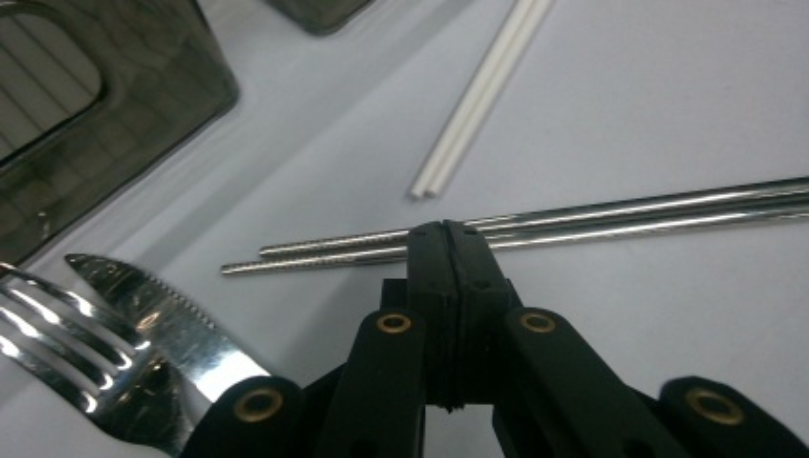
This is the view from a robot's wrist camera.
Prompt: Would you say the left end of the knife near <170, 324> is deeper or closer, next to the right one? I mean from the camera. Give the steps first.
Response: Ends: left <77, 247>; right <253, 393>
Axis, right to left (right, down, forward): [-0.82, -0.53, 0.21]
Result: deeper

